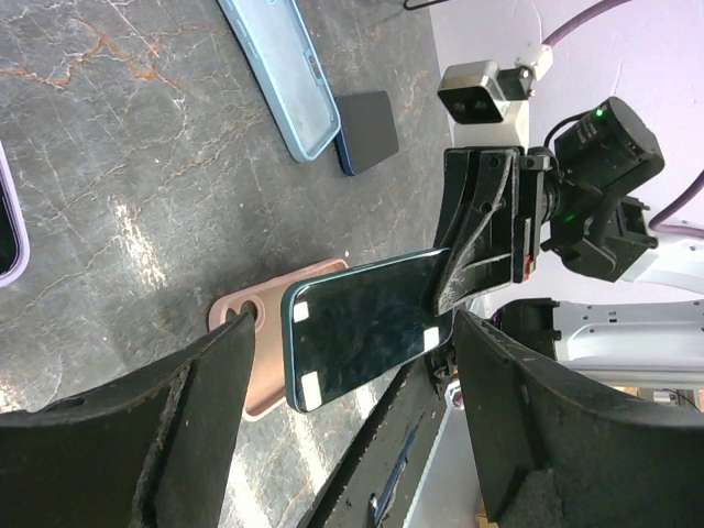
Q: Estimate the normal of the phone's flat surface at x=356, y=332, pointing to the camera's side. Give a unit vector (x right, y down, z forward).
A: [0.70, 0.12, -0.71]
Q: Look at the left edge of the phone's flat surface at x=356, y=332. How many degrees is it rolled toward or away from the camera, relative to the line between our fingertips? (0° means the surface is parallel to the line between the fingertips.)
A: 45° toward the camera
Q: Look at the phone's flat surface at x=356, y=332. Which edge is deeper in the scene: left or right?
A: the right edge
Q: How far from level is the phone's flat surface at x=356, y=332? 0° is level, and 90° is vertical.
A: 21°
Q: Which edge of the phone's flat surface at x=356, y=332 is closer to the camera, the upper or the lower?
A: the upper edge
